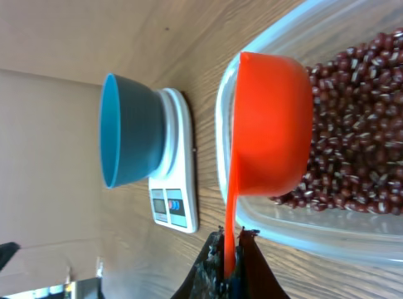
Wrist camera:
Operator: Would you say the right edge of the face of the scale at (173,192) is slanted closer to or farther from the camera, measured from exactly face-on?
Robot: Closer
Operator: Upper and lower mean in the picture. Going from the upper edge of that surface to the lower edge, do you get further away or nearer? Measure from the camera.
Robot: Further away
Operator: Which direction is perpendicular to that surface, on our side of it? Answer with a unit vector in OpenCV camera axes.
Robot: x=-0.87, y=0.09, z=-0.48
